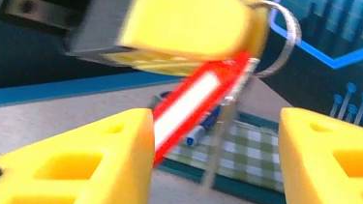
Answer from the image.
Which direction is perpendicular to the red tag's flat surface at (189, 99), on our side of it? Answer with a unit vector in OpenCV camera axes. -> [-0.57, -0.57, -0.59]
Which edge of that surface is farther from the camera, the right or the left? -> left
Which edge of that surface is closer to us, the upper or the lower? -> lower
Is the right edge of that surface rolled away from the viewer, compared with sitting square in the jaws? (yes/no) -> no
